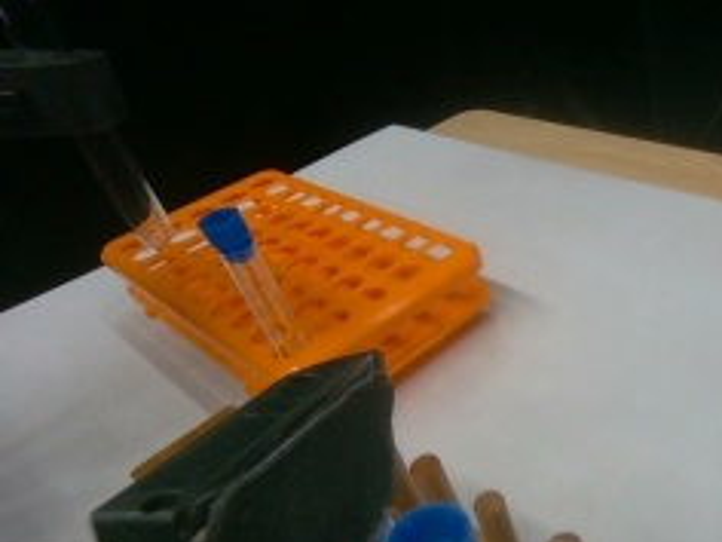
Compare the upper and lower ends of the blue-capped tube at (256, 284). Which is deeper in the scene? the lower end
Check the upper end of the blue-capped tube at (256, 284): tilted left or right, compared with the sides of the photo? left
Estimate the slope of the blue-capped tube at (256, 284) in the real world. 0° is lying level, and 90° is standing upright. 84 degrees
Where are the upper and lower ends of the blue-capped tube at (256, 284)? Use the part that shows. (216, 210) and (294, 353)
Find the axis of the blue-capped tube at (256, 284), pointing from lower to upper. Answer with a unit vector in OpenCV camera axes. x=-0.28, y=-0.79, z=-0.55
